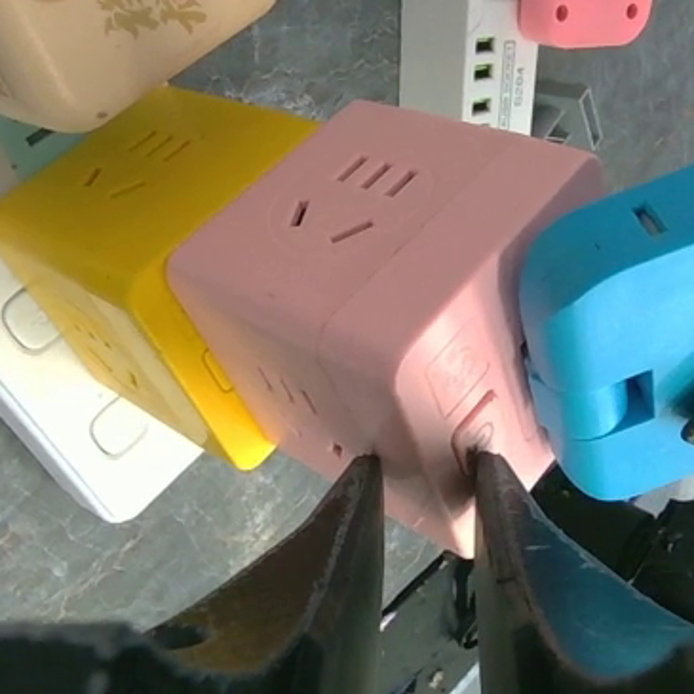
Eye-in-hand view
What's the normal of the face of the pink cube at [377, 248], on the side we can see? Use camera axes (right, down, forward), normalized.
[-0.33, -0.63, -0.70]
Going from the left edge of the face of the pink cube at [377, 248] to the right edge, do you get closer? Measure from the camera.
yes
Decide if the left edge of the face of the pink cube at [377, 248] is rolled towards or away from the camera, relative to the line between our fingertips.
away
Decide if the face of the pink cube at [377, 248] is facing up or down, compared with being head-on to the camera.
up
